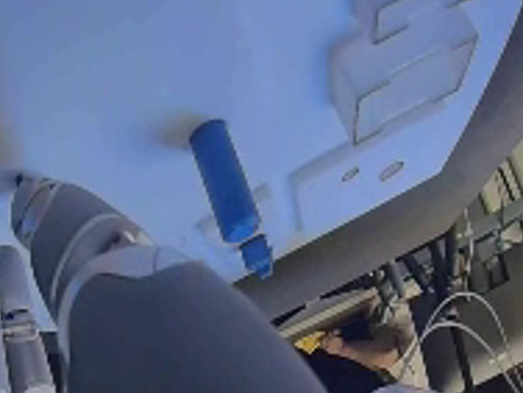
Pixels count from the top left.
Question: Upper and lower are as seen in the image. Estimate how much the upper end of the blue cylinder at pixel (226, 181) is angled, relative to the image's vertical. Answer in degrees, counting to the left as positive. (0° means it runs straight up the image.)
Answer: 21

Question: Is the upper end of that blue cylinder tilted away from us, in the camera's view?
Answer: Yes.

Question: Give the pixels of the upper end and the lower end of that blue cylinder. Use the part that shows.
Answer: (203, 124) and (247, 238)

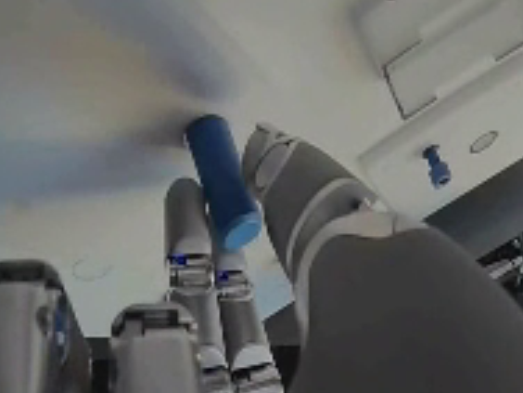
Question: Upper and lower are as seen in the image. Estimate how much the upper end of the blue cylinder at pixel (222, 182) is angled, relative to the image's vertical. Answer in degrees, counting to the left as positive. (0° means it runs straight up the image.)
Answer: 16

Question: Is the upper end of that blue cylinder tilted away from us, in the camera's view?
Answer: Yes.

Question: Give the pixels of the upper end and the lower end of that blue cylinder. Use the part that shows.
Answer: (204, 117) and (241, 246)

